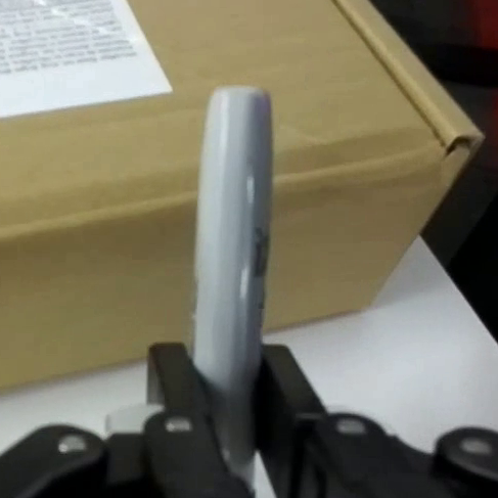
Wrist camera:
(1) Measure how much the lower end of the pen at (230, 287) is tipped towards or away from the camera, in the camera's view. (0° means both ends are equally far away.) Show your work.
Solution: Ends: lower (224, 482); upper (236, 87)
Axis, upper to lower (right, down, forward): x=-0.02, y=1.00, z=0.07
Result: away by 7 deg
